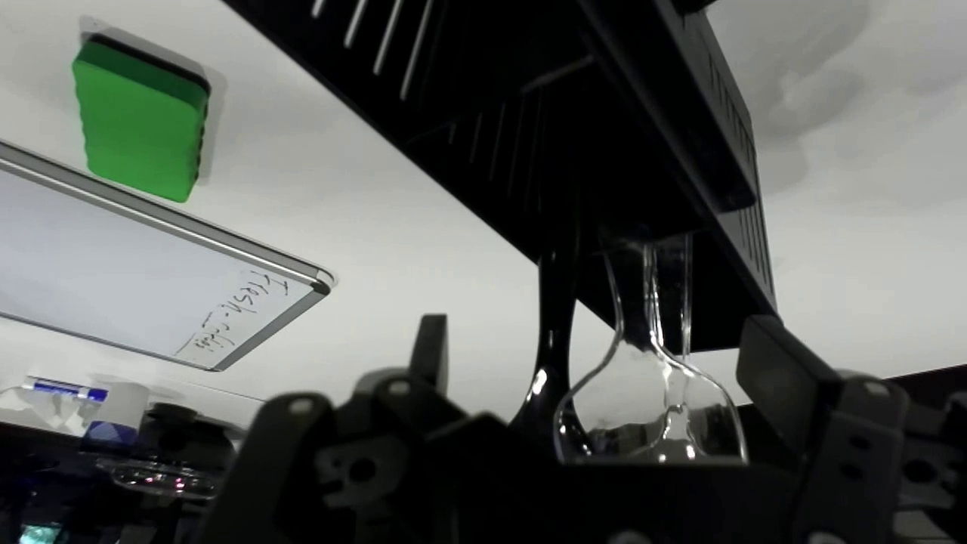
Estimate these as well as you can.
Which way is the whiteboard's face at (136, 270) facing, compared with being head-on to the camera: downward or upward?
Downward
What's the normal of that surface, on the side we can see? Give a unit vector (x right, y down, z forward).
x=-0.11, y=0.87, z=-0.48
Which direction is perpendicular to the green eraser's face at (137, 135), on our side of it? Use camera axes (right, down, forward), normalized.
x=-0.08, y=0.87, z=-0.49
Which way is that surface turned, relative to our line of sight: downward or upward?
Downward
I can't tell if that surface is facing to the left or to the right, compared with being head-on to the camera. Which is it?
To the left
